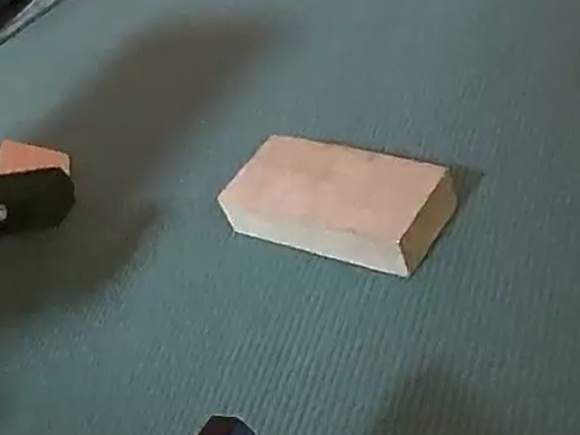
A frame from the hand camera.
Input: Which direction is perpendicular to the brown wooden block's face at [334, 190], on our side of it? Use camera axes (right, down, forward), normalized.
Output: x=-0.33, y=-0.68, z=-0.66
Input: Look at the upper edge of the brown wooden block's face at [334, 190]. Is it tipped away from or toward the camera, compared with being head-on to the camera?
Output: away
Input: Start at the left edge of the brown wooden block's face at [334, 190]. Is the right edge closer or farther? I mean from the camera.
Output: closer
